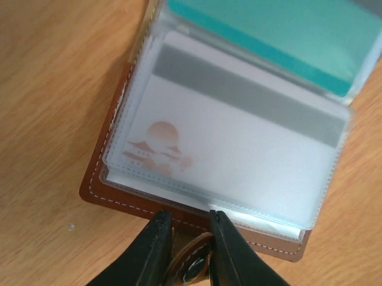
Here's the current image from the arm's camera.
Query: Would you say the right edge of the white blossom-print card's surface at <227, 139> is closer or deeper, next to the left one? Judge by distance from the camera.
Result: Deeper
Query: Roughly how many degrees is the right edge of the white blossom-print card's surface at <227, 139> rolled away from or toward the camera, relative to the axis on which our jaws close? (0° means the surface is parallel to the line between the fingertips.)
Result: 9° away from the camera
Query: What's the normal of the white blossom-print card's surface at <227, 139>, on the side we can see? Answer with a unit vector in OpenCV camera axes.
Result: (0.14, 0.09, -0.99)
